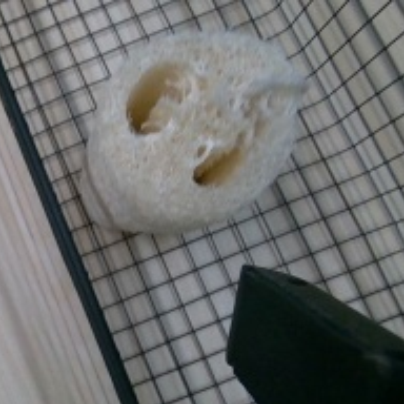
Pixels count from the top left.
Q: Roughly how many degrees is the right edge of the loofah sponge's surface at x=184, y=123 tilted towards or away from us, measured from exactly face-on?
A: 5° away from us
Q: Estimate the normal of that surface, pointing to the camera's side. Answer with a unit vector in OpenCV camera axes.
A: (0.13, -0.06, -0.99)
